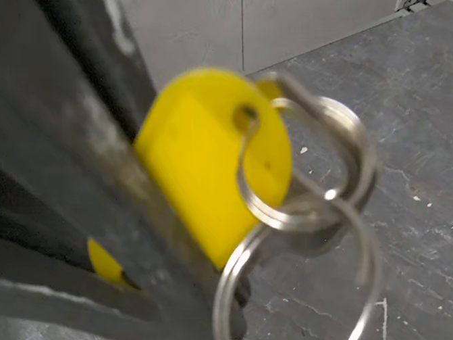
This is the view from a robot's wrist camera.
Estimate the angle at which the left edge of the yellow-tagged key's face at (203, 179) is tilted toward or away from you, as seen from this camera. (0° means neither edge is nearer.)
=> 5° away from me.
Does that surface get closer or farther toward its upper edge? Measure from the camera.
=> Closer.
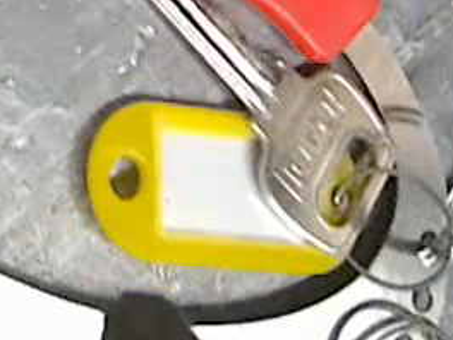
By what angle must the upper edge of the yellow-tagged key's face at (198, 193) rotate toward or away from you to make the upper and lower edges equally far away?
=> Turn it 5° away from me.
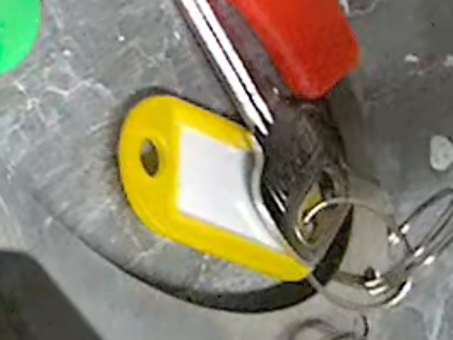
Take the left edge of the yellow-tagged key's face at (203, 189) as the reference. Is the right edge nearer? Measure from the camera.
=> No.
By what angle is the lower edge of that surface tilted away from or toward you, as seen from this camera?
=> 4° away from me.
